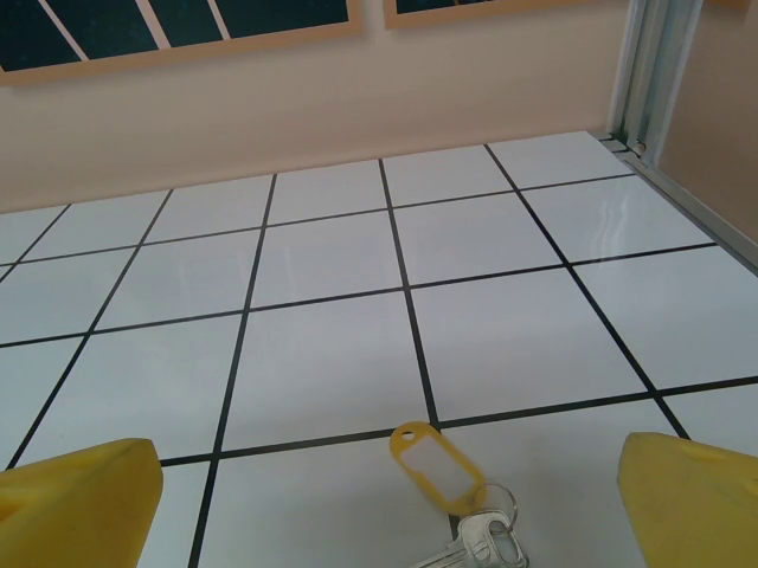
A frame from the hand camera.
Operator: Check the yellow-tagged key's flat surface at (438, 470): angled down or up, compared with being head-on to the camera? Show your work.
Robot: Normal (right, down, forward): (-0.13, -0.77, -0.62)
Result: up
